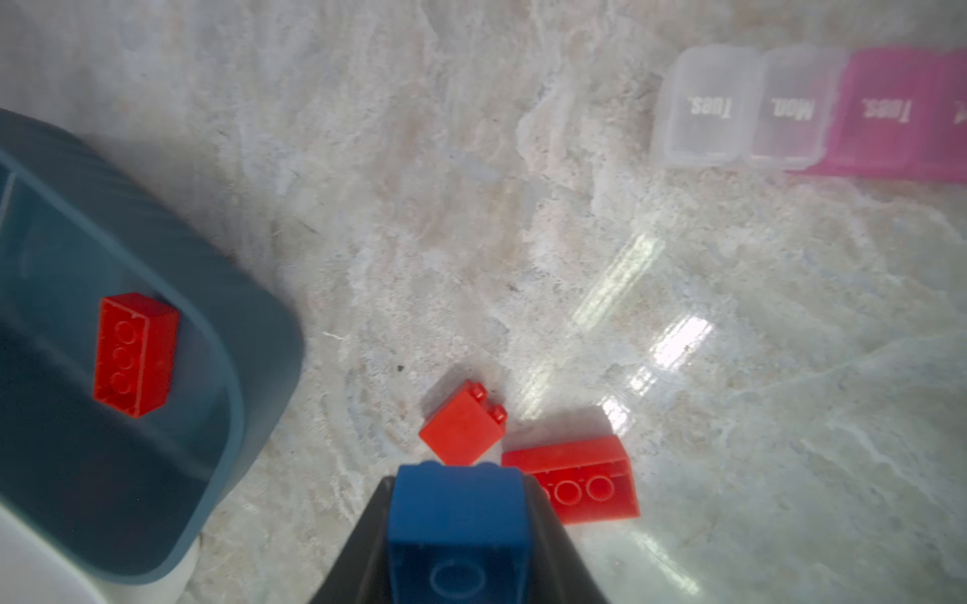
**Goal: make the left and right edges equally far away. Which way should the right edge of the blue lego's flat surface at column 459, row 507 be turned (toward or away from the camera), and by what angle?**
Turn it toward the camera by 5 degrees.

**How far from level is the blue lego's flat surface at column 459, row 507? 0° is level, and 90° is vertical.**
66 degrees.

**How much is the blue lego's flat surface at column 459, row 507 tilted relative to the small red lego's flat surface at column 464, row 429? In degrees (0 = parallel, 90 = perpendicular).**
66 degrees.

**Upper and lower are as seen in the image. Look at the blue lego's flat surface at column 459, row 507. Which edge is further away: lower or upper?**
Upper.

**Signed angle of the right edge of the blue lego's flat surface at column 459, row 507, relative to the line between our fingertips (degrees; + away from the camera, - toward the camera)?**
4

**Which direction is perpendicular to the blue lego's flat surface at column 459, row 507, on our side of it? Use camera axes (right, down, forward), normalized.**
(0.11, -0.81, -0.58)

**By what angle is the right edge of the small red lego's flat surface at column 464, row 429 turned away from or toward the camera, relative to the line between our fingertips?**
Toward by 10 degrees.

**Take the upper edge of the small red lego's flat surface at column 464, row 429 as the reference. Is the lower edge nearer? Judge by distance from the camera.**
Nope.

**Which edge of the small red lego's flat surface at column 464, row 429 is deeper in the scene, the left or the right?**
Left.

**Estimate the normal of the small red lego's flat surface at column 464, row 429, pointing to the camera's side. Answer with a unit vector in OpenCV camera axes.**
(-0.10, 0.19, -0.98)

